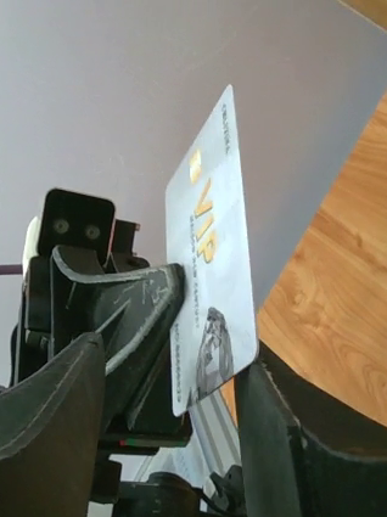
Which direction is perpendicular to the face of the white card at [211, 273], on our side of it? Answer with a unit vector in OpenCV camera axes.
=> x=-0.90, y=-0.17, z=-0.40
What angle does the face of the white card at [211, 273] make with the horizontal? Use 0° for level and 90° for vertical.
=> 13°
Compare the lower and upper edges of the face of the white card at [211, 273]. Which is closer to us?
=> lower
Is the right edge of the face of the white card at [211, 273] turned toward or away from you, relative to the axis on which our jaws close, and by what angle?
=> 66° toward
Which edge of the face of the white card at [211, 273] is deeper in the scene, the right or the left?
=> left
